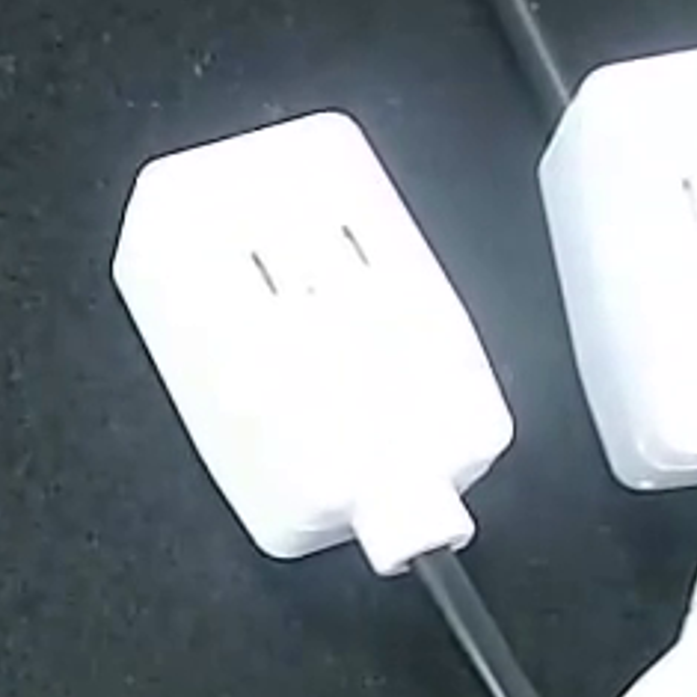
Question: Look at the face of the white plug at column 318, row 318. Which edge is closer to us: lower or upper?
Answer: lower

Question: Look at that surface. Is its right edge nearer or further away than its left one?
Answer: further away

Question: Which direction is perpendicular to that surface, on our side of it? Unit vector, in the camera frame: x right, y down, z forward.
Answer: x=0.33, y=-0.42, z=-0.85

